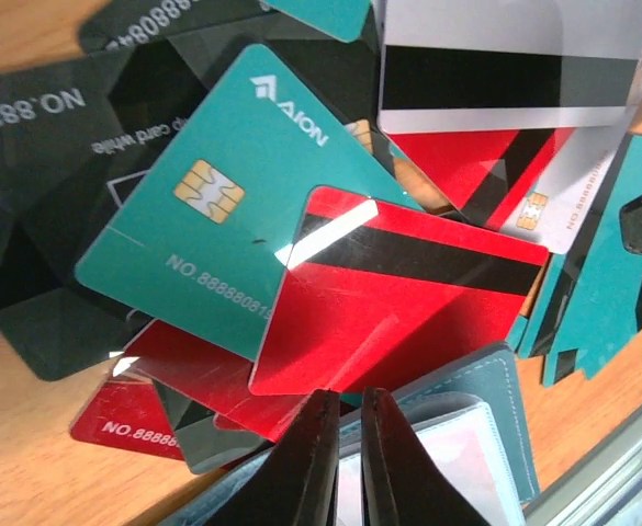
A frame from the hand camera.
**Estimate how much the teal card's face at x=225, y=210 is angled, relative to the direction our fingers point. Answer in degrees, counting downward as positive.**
2

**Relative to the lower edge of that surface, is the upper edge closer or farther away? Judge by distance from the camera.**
Closer

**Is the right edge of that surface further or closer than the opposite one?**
Further

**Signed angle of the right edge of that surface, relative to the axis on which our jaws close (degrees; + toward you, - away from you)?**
-27

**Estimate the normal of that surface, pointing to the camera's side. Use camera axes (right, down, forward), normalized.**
(0.39, 0.42, -0.82)

